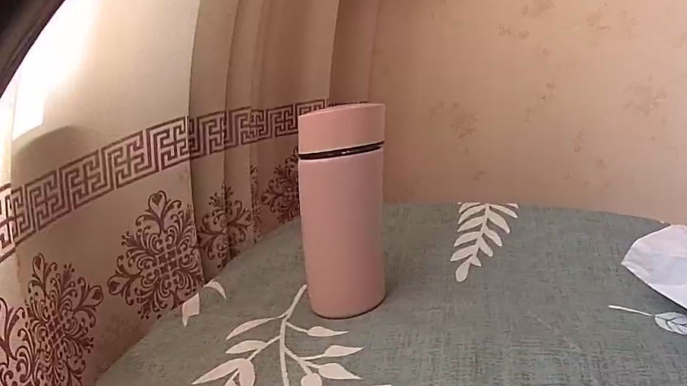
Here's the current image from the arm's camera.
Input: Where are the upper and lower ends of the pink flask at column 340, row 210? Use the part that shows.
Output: column 337, row 104 and column 351, row 317
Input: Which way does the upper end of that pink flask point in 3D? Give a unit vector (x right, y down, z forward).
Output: (-0.11, -0.97, -0.21)
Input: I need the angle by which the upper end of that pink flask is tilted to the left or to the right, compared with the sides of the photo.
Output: 4° left
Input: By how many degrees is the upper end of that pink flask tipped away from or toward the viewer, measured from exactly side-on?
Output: 15° toward
